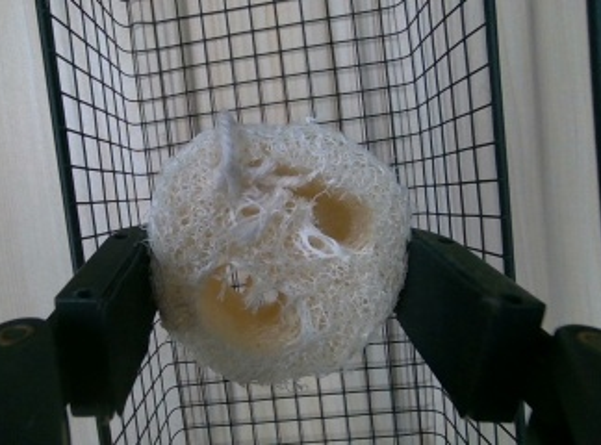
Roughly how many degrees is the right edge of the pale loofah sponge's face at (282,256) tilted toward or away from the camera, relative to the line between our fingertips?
0 degrees
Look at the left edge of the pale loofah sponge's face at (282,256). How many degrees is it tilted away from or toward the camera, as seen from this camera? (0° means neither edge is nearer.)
toward by 7 degrees
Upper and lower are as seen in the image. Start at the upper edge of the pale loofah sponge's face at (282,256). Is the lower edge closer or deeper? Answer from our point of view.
deeper
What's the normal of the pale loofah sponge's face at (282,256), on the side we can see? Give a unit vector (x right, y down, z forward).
x=0.16, y=0.18, z=-0.97
